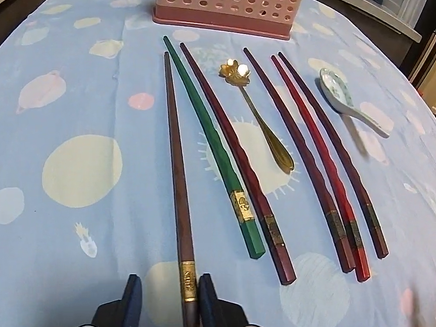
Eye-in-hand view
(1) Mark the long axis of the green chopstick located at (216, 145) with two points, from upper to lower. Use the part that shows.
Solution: (164, 37) and (259, 258)
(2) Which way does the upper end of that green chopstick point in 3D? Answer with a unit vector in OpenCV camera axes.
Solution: x=-0.31, y=-0.77, z=0.55
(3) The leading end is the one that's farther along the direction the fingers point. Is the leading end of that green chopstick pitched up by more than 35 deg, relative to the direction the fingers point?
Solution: yes
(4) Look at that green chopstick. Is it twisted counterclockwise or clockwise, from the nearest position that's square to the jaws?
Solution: counterclockwise
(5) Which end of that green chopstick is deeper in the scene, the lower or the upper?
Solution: the upper end
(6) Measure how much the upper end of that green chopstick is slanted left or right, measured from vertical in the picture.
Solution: 23 deg left
